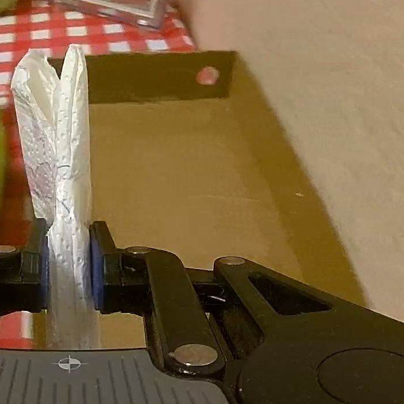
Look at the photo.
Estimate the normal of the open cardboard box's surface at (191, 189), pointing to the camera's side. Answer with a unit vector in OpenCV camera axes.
x=0.15, y=-0.64, z=-0.75
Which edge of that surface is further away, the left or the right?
right
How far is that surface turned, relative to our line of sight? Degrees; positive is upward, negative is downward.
42
